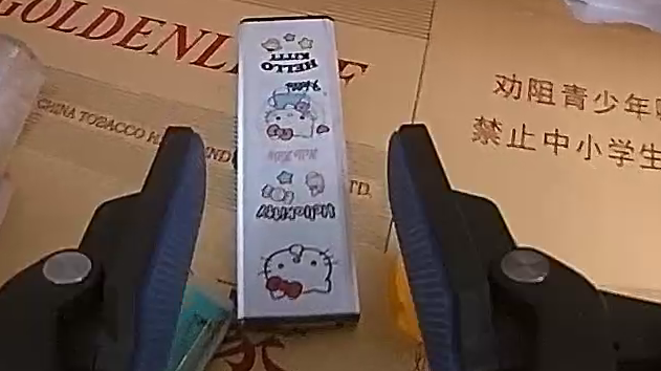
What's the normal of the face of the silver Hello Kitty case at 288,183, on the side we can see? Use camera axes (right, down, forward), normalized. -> x=-0.02, y=-0.39, z=-0.92
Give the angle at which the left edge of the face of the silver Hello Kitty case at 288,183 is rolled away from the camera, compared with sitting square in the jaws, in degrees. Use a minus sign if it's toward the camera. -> 3
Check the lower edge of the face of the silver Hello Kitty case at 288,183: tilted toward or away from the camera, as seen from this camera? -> toward
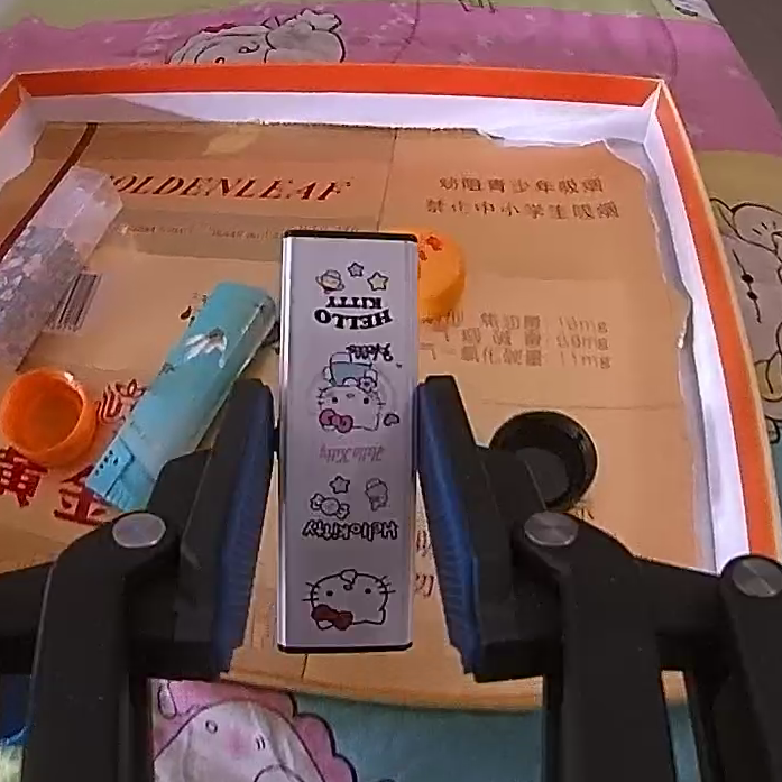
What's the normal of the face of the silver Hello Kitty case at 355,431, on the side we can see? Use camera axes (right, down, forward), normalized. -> x=0.14, y=-0.05, z=-0.99
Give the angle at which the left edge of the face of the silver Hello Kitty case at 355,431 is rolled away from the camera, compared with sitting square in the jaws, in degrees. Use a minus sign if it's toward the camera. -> -4
